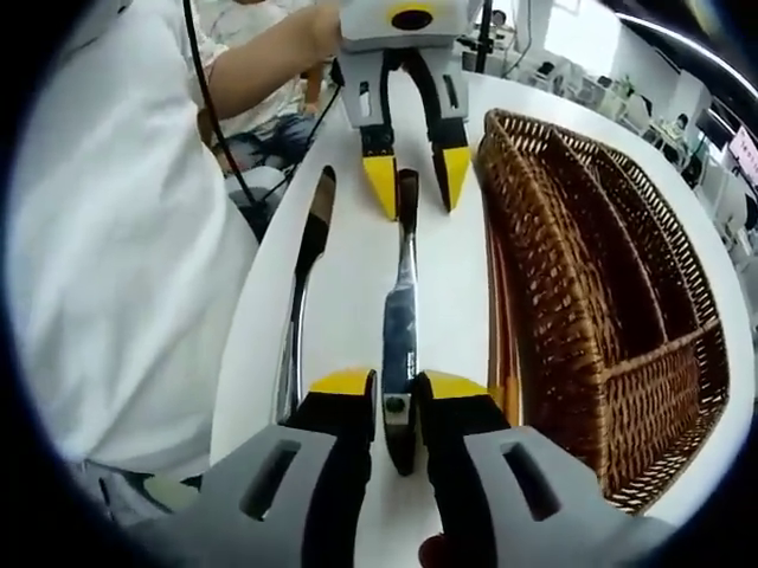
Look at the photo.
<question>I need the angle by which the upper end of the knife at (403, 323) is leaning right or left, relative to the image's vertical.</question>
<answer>Right by 3°.</answer>
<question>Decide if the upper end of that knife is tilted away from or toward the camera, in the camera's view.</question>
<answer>Away from the camera.</answer>
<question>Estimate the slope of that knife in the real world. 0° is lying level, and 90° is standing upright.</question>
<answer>1°.</answer>
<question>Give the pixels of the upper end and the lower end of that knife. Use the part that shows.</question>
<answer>(409, 169) and (392, 474)</answer>
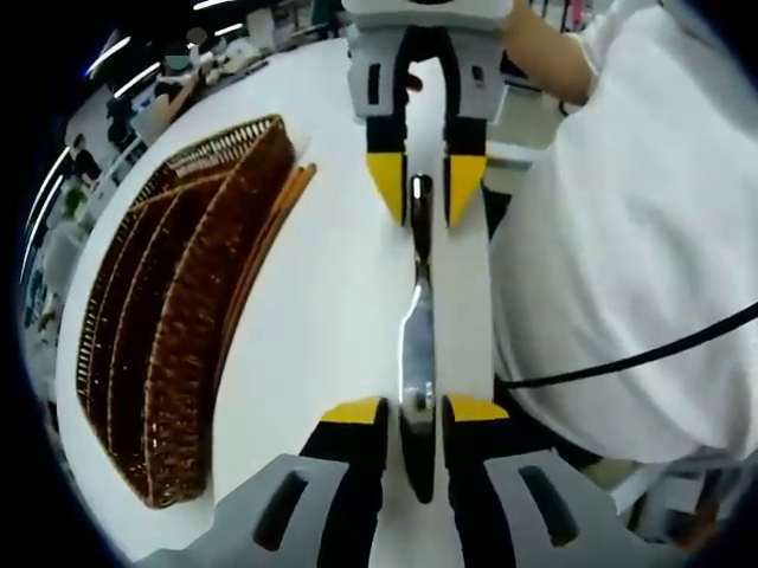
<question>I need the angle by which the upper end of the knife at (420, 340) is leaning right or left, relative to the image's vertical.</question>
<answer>Right by 1°.</answer>
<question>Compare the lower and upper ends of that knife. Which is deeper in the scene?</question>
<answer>The upper end.</answer>
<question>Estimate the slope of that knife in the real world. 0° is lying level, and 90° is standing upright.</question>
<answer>1°.</answer>
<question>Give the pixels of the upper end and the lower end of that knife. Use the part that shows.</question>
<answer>(419, 175) and (414, 503)</answer>
